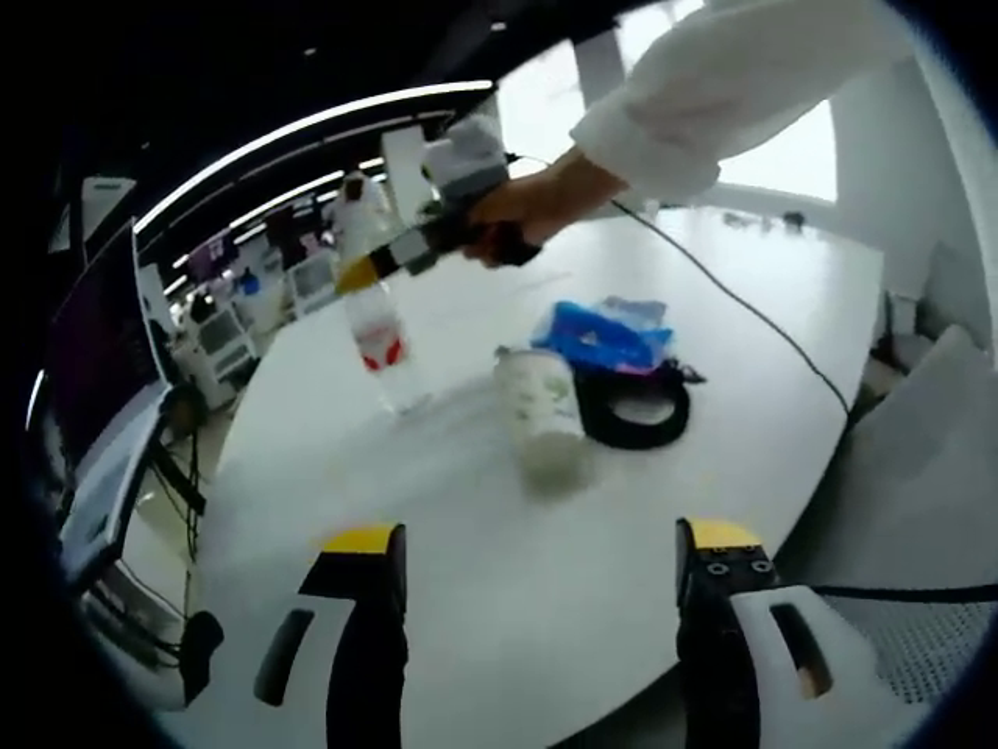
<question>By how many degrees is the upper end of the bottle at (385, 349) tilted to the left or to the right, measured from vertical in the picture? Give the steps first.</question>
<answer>Ends: upper (363, 288); lower (410, 410)
Result: left by 21 deg</answer>
